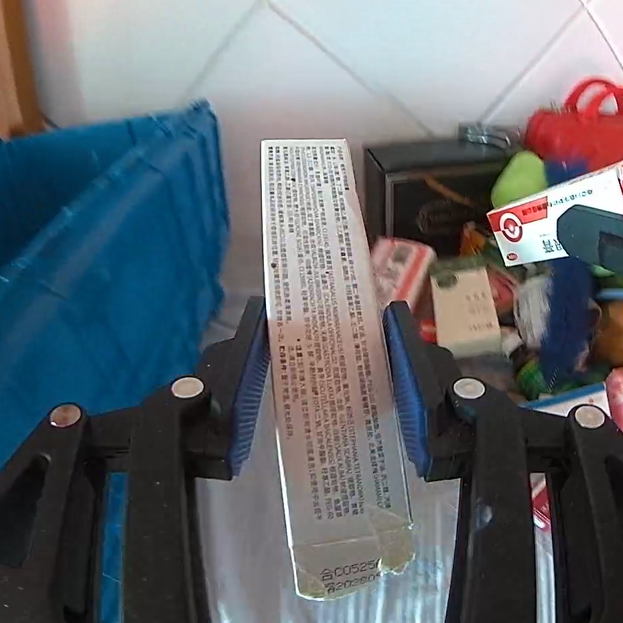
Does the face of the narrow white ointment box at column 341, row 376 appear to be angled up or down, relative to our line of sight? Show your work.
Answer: Normal (right, down, forward): x=0.03, y=-0.43, z=-0.90
Result: Up.
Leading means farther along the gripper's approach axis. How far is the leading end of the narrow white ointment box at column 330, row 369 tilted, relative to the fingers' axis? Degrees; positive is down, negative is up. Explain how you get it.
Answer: Ends: upper column 310, row 136; lower column 353, row 596
Axis, lower to upper (right, down, forward): x=-0.06, y=-0.90, z=0.43
Fingers: x=0.02, y=-0.50, z=0.86
Result: -34
